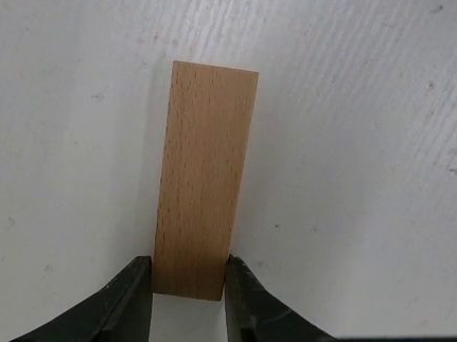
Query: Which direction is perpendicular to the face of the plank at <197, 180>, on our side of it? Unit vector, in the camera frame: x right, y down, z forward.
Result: x=0.01, y=0.18, z=-0.98
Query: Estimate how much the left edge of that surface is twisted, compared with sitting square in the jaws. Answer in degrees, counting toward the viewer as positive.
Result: -3
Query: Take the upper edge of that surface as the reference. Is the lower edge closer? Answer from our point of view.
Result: no
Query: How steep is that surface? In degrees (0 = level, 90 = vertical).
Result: 2 degrees
